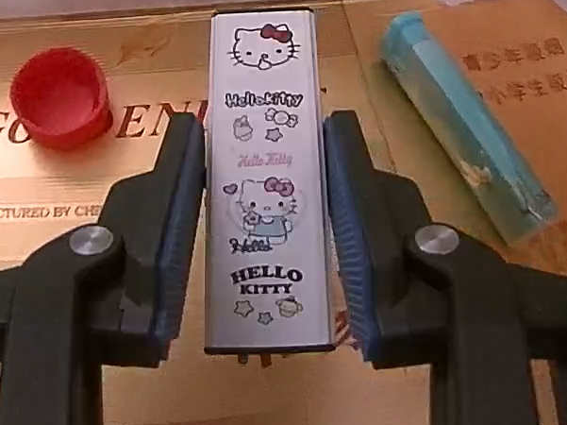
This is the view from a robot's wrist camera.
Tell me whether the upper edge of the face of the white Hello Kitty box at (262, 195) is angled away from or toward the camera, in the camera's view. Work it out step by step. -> Normal (right, down, forward): (0.05, -0.22, -0.97)
Result: Away from the camera.
